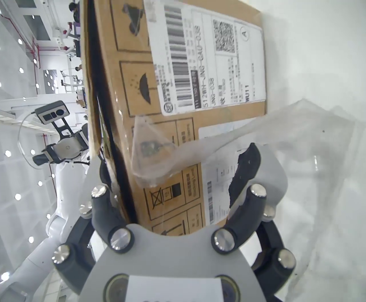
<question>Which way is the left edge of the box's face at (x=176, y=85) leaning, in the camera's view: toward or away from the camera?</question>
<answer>Toward</answer>
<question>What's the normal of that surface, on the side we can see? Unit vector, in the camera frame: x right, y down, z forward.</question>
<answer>(0.49, 0.16, -0.86)</answer>
